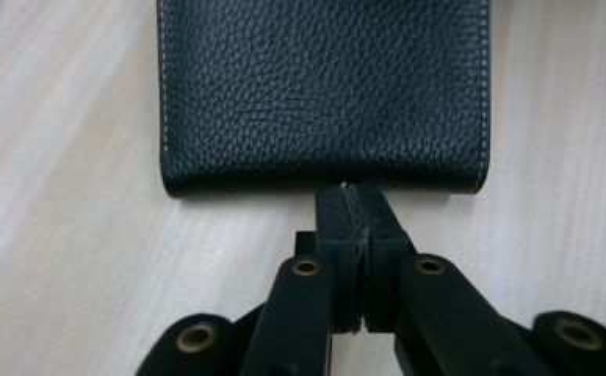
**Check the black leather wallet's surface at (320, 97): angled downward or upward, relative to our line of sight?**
Up.

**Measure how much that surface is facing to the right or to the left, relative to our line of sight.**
0°.

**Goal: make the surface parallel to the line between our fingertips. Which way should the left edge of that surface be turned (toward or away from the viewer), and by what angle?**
0°.

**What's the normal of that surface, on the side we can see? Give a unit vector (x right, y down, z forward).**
(-0.06, -0.11, -0.99)

